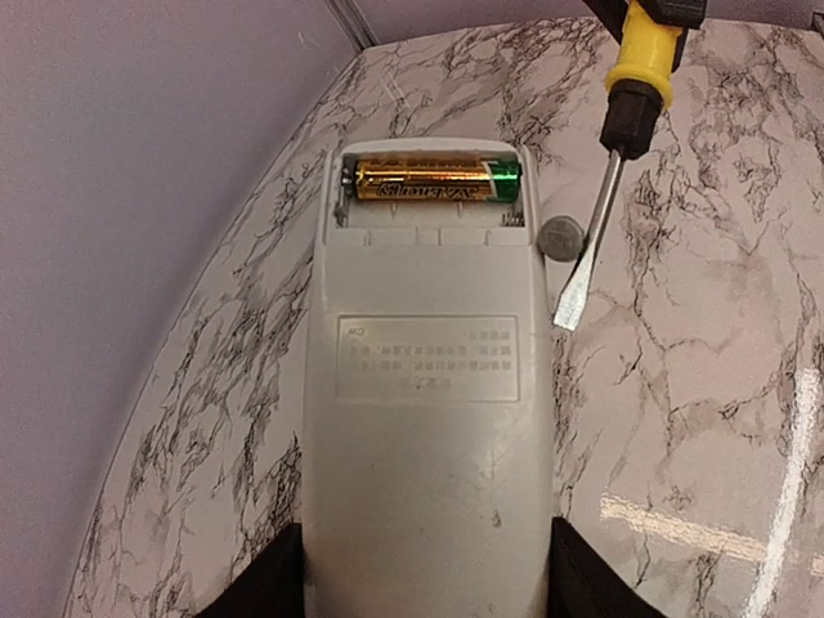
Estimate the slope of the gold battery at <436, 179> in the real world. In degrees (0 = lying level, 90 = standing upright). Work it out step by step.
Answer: Ends: right <520, 184>; left <353, 179>
Axis, left to right (right, down, forward): (1.00, 0.03, -0.05)
Up: (-0.43, -0.47, -0.77)
Result: 24 degrees
